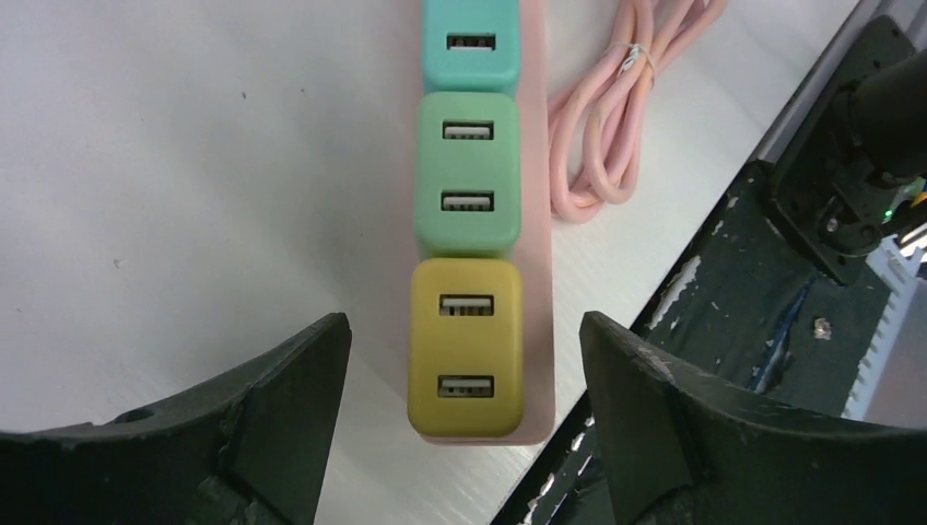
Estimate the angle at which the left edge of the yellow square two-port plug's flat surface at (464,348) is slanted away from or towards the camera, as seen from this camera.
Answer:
4 degrees towards.
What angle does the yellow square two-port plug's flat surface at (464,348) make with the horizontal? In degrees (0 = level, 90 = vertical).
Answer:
16 degrees.
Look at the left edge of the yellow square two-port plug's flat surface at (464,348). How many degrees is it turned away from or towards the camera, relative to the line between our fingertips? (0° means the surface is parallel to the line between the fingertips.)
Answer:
4 degrees towards.
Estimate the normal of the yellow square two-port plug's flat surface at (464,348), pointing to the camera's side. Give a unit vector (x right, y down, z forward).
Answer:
x=0.06, y=-0.15, z=-0.99
